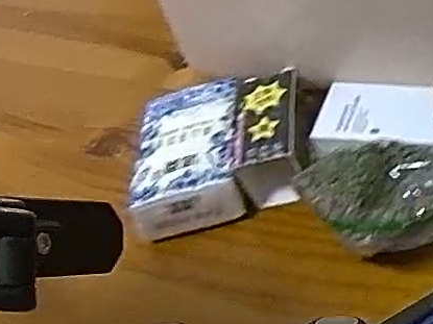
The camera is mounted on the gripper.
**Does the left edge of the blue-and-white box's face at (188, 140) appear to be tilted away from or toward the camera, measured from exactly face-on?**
Away from the camera.

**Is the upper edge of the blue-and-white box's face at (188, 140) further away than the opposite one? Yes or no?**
Yes.

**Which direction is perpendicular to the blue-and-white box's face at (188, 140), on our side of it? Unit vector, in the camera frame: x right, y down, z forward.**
[-0.37, -0.70, -0.61]

